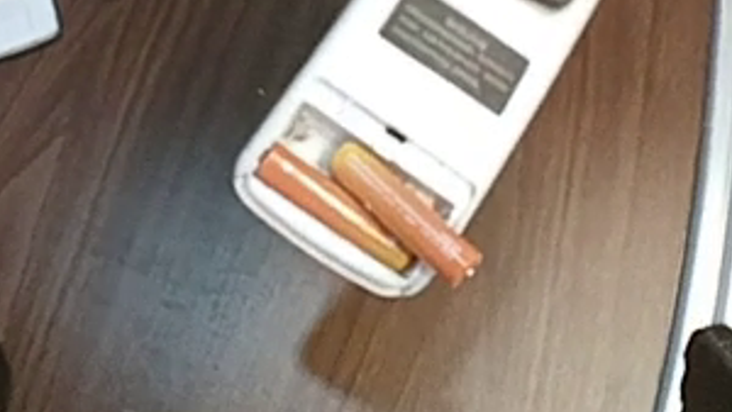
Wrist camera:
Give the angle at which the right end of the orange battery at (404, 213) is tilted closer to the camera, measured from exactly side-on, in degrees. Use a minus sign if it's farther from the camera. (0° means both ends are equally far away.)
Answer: 2
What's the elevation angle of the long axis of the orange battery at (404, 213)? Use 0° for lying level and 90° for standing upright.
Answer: 7 degrees
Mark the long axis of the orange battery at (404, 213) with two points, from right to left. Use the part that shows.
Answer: (472, 274) and (337, 150)
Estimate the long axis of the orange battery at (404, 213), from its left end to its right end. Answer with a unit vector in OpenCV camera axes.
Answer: (0.72, 0.69, -0.07)
